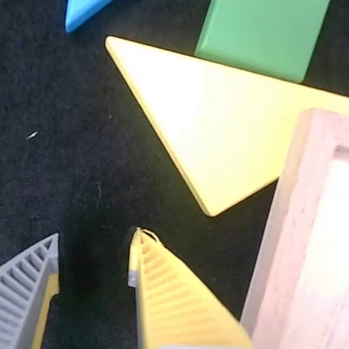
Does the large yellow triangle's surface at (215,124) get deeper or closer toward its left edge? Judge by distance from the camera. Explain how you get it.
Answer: Normal (right, down, forward): (0.18, 0.02, -0.98)
Result: Closer.
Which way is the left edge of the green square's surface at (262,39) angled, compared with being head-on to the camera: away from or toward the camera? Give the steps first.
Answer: Normal (right, down, forward): (0.20, 0.04, -0.98)
Result: Toward.
